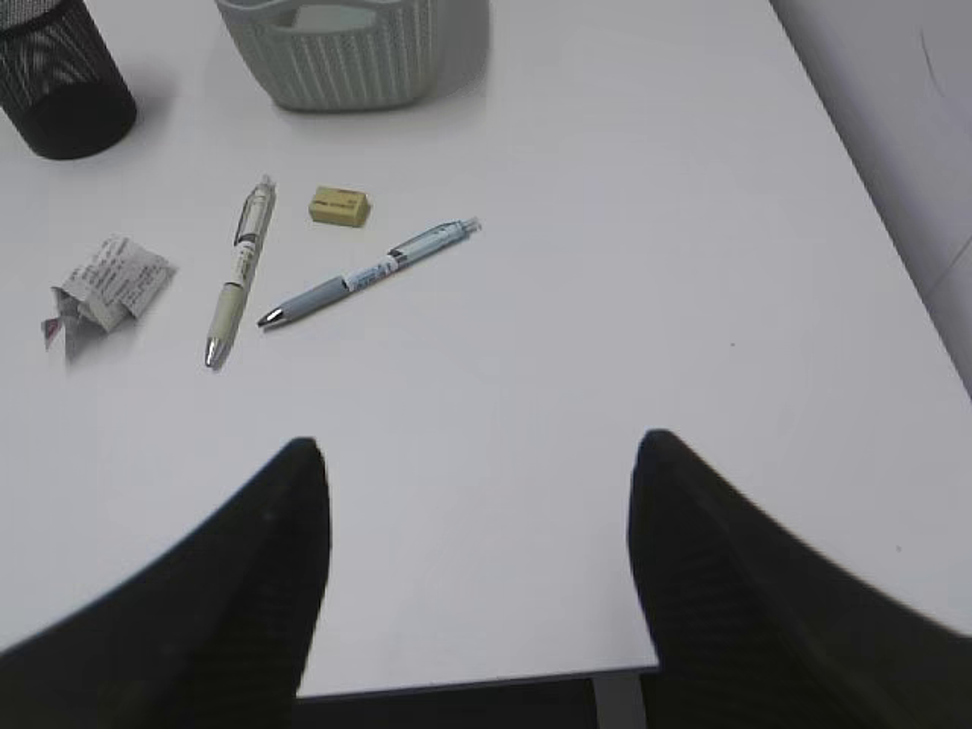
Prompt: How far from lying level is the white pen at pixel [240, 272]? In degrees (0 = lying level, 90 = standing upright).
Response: 0 degrees

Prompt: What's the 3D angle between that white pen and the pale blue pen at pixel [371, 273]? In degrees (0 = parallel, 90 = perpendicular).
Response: 55 degrees

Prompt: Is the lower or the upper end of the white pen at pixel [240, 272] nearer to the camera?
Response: lower

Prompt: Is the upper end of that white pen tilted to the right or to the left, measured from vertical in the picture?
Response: right

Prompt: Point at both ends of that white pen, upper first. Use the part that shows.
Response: [268, 176] and [212, 368]

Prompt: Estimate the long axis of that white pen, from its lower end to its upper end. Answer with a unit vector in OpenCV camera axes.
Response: x=0.04, y=-0.84, z=0.54

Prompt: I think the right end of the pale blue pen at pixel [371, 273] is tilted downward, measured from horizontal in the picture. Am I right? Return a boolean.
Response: false

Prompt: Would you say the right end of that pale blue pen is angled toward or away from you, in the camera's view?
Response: away

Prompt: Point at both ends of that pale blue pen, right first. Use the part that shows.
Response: [477, 219] and [260, 328]

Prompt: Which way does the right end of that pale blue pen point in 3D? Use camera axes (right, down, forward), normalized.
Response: x=0.84, y=-0.48, z=0.26

